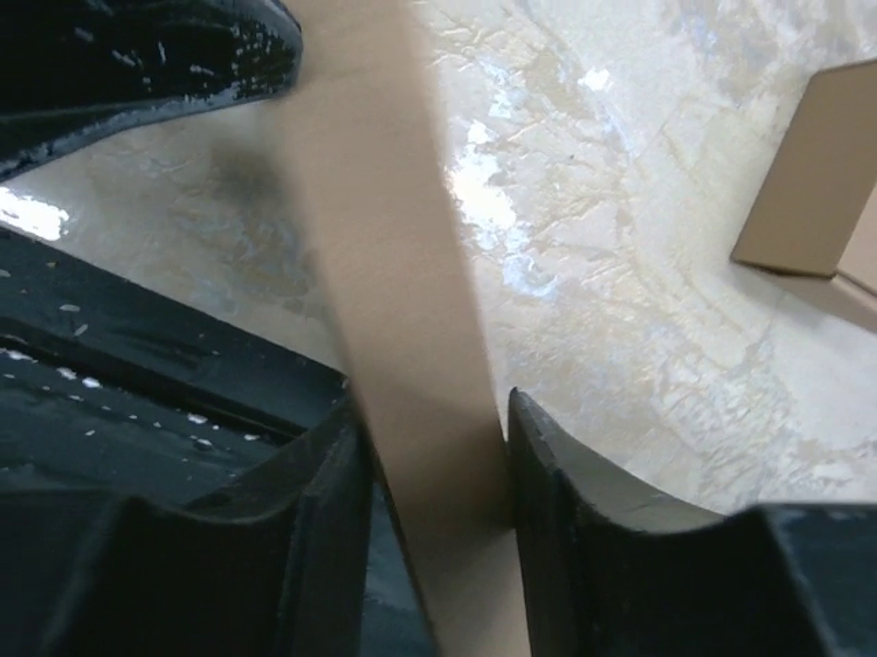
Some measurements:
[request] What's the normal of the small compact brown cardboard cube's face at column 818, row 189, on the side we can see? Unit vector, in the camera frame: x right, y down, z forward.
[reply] [-0.88, -0.29, -0.38]
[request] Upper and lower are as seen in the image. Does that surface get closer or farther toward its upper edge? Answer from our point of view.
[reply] Farther.
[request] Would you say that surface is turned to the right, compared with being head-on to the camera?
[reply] No.
